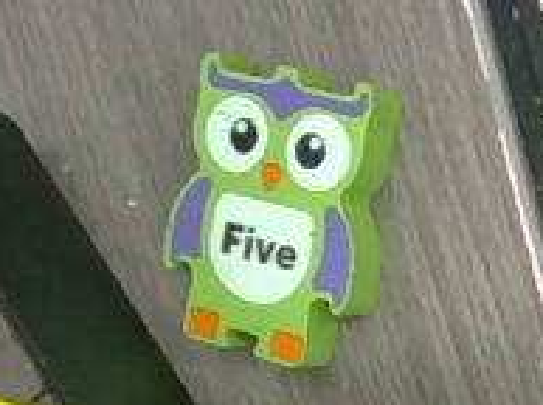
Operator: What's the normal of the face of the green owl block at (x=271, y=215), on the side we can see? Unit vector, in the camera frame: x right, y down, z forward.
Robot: [-0.47, -0.06, -0.88]
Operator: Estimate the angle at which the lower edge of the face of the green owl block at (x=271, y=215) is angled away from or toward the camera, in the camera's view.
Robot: 3° toward
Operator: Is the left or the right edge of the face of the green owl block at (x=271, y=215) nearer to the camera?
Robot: right
